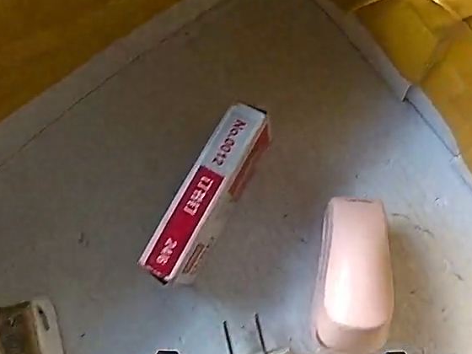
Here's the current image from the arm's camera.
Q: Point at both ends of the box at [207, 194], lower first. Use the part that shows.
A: [160, 281] and [256, 107]
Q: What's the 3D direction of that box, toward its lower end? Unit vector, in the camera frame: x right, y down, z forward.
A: x=-0.48, y=0.87, z=-0.14
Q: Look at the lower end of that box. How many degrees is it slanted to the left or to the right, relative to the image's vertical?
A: 29 degrees to the left
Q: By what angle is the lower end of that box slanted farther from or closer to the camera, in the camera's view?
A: 5 degrees closer to the camera
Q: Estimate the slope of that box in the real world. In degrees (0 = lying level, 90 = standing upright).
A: 1 degree
